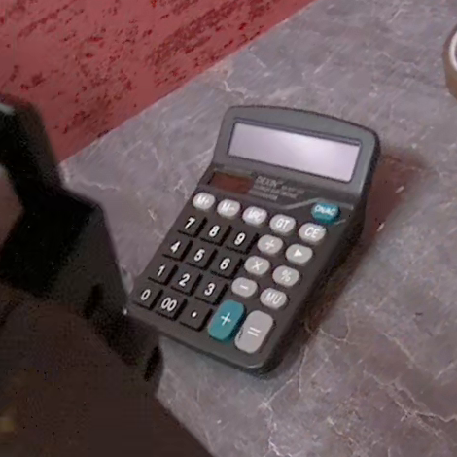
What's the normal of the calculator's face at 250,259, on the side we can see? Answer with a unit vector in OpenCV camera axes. (-0.45, -0.60, -0.66)
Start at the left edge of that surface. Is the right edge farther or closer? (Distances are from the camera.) closer
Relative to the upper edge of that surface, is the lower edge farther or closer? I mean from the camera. closer
